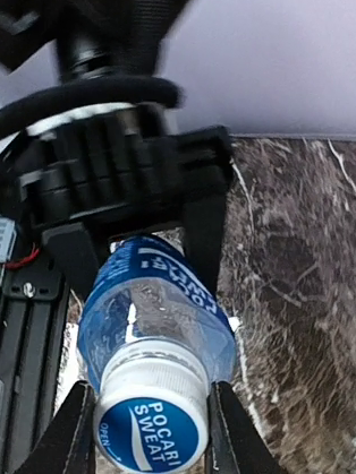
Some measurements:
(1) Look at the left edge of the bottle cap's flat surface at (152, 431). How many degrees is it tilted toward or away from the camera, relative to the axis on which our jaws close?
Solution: Away from the camera by 5 degrees
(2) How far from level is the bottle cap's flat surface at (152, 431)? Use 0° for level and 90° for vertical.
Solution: 45 degrees
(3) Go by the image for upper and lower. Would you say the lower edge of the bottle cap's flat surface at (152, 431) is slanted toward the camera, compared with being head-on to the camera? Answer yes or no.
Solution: No
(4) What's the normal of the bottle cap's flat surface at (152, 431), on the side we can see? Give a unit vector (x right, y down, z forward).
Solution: x=-0.03, y=0.22, z=-0.97
